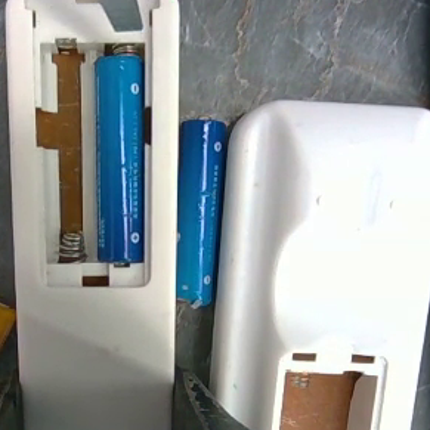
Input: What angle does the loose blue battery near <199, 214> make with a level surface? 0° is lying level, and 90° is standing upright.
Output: 4°
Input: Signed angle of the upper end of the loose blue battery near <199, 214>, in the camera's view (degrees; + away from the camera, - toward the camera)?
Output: 2
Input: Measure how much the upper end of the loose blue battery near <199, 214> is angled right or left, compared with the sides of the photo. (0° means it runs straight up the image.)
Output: right by 2°
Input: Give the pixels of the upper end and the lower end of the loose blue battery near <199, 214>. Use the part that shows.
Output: <202, 118> and <195, 306>
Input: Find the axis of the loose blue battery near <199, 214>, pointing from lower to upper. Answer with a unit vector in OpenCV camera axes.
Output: [0.03, -1.00, 0.04]
